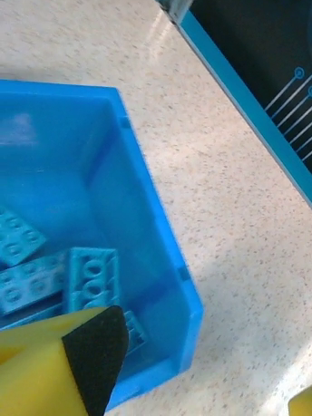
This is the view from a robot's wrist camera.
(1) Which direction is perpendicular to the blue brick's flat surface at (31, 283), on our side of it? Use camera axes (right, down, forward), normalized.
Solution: x=0.22, y=-0.49, z=-0.84
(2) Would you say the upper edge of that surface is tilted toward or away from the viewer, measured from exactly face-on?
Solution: Away.
